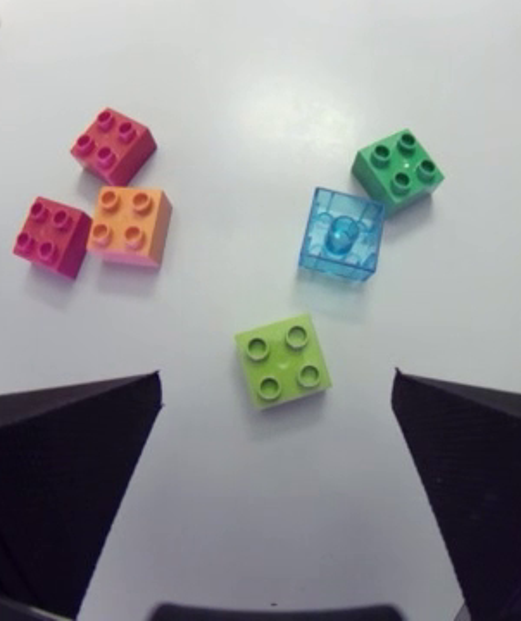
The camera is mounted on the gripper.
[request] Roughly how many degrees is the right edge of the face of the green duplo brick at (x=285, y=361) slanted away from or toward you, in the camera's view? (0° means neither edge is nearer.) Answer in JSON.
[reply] {"direction": "none", "degrees": 0}
